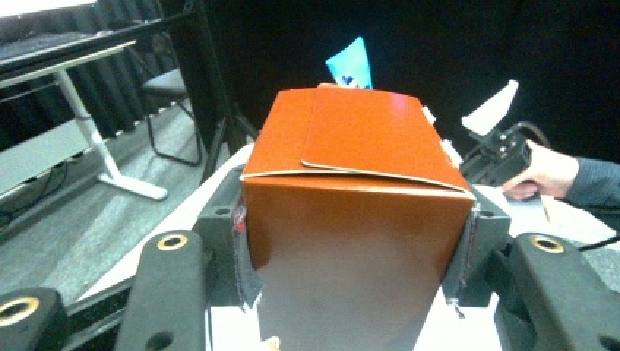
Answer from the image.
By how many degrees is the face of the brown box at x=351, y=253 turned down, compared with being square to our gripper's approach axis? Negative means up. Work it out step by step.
Normal (right, down, forward): x=-0.04, y=0.51, z=-0.86
Fingers: x=0.00, y=-0.30, z=0.95
Result: 13

